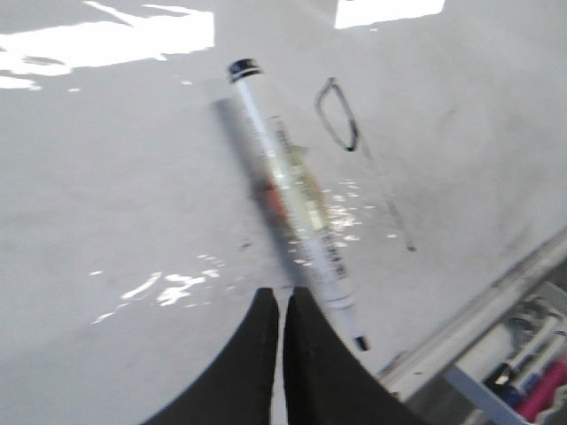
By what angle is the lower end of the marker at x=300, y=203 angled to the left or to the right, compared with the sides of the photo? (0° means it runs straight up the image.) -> 23 deg to the right
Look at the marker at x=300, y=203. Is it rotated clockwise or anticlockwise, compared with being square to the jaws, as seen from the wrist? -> Anticlockwise
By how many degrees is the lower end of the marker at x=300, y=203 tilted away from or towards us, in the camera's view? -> 4 deg away from us
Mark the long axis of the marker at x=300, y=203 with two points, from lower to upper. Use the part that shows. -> x=362, y=351 and x=240, y=60
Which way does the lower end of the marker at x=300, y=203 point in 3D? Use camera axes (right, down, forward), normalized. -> x=0.39, y=0.92, z=0.06
